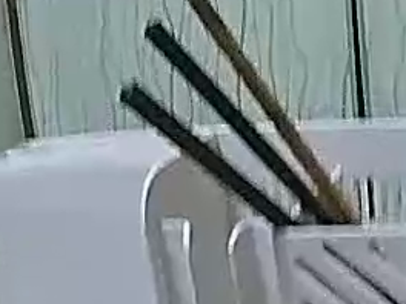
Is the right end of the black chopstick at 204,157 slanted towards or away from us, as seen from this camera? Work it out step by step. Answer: Ends: right 287,227; left 121,87
Axis, left to right (right, down, forward): [0.68, 0.58, 0.44]
Result: away from us
